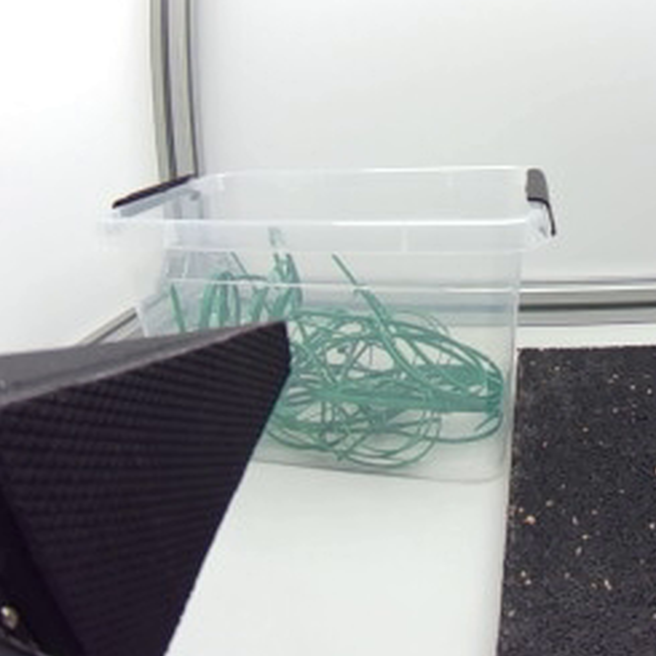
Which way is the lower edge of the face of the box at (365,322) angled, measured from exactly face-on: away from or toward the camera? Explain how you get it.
Normal (right, down, forward): [-0.31, 0.45, -0.83]
Result: away from the camera
